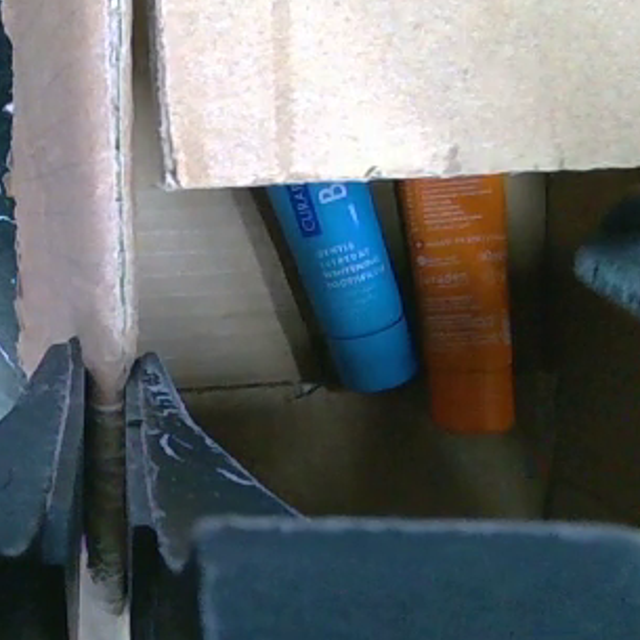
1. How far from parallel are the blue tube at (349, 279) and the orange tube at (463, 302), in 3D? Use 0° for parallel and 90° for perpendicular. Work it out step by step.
Ends: upper (314, 171); lower (384, 390)
Axis, lower to upper (right, down, forward): [-0.29, -0.91, -0.29]
Other ends: upper (450, 175); lower (477, 432)
Other axis, lower to upper: [-0.11, -0.97, -0.20]
Result: 12 deg
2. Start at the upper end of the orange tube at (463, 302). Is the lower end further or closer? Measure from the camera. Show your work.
Ends: lower (477, 432); upper (450, 175)
Axis, upper to lower (right, down, forward): [0.11, 0.97, 0.20]
Result: Further
